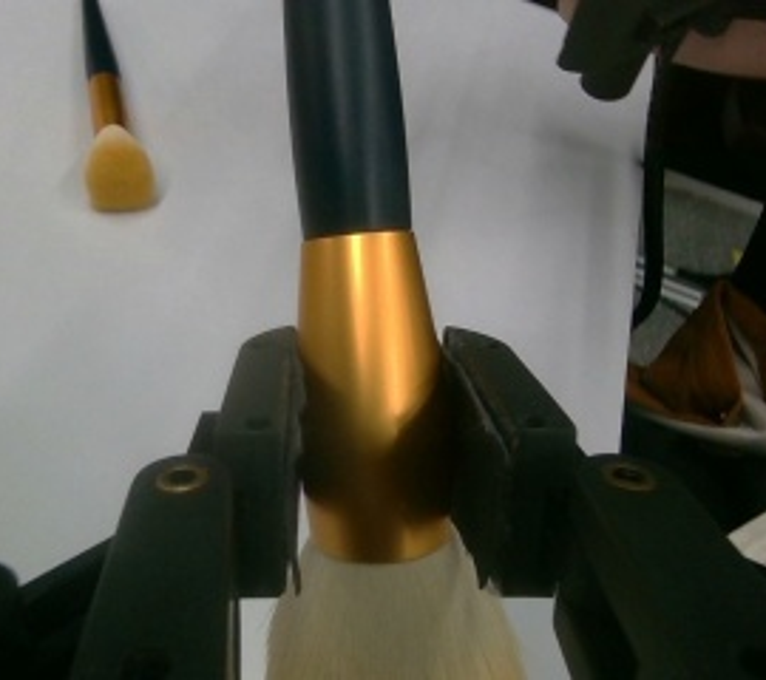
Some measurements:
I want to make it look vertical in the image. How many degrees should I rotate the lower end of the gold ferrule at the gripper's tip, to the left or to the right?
turn it 3 degrees to the left
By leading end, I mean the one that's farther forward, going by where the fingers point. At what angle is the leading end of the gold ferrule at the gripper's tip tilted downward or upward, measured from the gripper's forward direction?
74 degrees upward
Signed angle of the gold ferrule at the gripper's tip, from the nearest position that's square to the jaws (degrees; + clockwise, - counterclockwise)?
-3
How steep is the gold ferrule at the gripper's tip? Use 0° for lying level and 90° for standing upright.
34 degrees
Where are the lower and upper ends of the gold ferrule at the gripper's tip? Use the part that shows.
x=381, y=561 and x=365, y=234
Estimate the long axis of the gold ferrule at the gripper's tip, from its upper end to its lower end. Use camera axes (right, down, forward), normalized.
x=0.05, y=1.00, z=0.03
